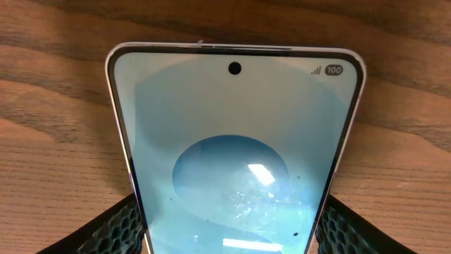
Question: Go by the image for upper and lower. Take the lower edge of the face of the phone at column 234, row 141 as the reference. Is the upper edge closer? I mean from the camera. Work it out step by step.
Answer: Normal (right, down, forward): [-0.04, 0.45, -0.89]
Result: yes

